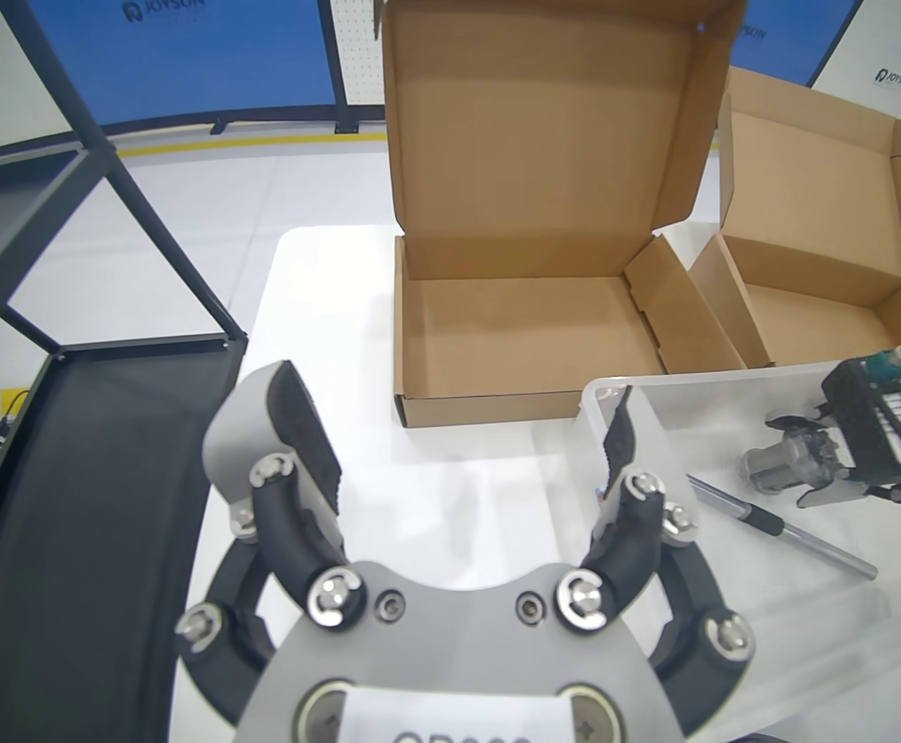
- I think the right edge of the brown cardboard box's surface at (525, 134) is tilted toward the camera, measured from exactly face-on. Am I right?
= no
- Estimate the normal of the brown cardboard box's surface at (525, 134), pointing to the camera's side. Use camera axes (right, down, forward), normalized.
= x=0.11, y=0.56, z=-0.82
